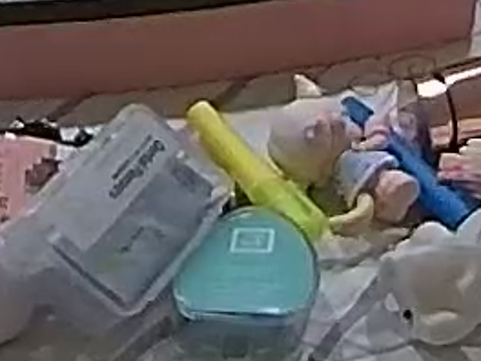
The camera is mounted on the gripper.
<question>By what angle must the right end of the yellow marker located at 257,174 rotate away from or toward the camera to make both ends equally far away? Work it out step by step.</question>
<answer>Ends: right 329,238; left 185,109
Axis, left to right (right, down, forward): x=0.52, y=0.53, z=-0.67
Result: turn it 42 deg away from the camera</answer>
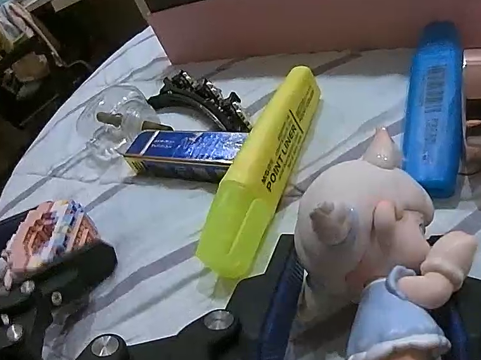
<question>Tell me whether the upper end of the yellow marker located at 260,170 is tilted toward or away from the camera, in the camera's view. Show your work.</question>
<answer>Ends: upper 311,69; lower 215,273
Axis, lower to upper (right, down, forward): x=0.39, y=-0.79, z=0.47
Result: away</answer>
